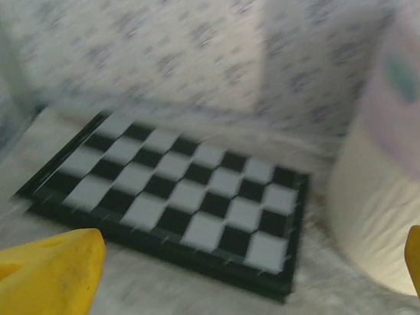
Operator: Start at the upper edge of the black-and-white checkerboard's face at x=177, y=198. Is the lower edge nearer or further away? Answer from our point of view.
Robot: nearer
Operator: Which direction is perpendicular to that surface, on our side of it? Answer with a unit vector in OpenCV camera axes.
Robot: (0.05, -0.65, -0.76)
